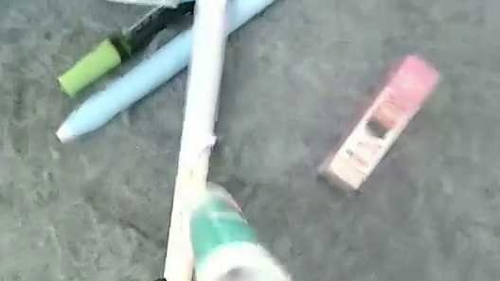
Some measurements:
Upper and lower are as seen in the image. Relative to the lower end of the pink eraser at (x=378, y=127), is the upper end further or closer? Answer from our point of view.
further

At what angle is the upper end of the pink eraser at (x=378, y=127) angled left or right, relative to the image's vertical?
right by 37 degrees

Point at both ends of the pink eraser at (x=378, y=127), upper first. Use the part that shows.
(x=426, y=63) and (x=336, y=184)

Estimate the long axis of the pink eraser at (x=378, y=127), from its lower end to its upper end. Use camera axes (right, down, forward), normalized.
x=0.59, y=-0.78, z=0.22

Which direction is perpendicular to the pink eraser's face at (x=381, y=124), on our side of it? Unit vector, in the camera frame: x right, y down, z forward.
x=0.15, y=-0.16, z=-0.98

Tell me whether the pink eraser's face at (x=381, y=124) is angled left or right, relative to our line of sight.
right

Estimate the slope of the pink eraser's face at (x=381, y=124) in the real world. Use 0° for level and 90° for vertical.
3 degrees

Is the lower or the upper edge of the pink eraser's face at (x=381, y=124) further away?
the upper edge

